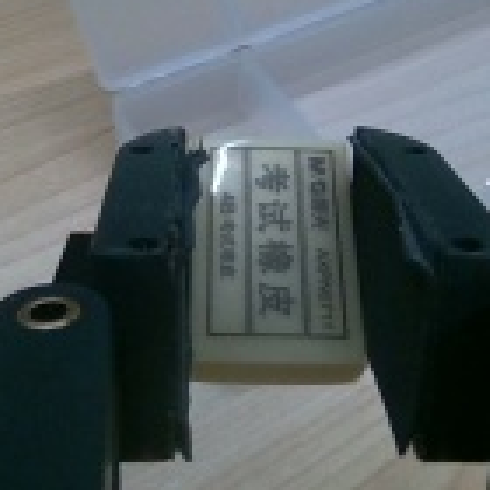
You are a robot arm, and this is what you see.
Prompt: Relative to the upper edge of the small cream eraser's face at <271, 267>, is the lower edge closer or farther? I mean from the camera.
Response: Closer

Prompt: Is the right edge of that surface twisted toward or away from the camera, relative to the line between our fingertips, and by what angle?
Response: 3 deg away

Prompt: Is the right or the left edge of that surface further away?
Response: Right

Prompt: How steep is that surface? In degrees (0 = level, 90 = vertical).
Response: 4 deg

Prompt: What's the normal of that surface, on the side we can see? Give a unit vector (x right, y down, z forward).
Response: [0.10, -0.48, -0.87]

